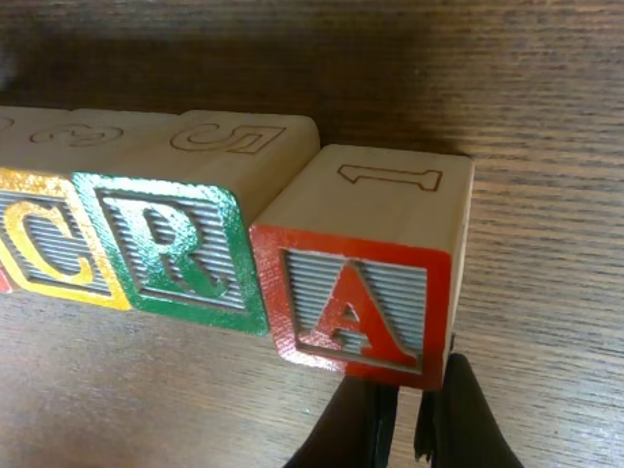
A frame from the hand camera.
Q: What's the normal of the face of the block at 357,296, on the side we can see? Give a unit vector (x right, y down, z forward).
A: x=-0.38, y=0.55, z=-0.74
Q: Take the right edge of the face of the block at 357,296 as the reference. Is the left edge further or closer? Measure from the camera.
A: Further
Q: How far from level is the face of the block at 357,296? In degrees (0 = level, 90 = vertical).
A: 0°
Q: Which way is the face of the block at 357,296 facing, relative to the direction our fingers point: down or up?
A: Down
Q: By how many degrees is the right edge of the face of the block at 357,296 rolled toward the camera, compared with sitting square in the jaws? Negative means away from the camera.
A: 15
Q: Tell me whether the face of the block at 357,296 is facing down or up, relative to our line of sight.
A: Down
